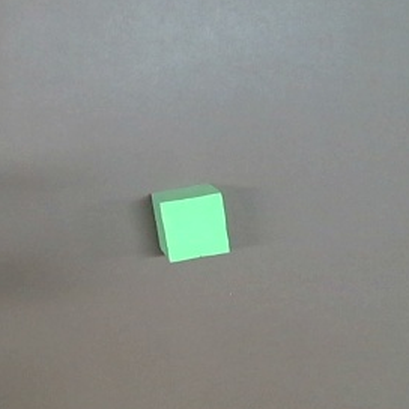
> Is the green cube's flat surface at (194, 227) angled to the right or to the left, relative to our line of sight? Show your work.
Normal (right, down, forward): (0.23, 0.16, -0.96)
Result: to the right
